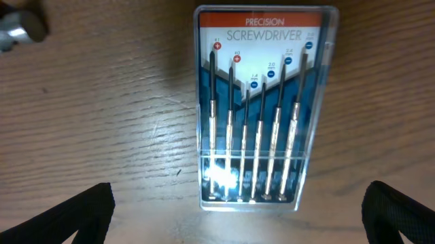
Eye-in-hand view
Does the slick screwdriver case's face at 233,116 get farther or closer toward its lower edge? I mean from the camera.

farther

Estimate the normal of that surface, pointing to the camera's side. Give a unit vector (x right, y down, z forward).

x=-0.01, y=0.35, z=-0.94

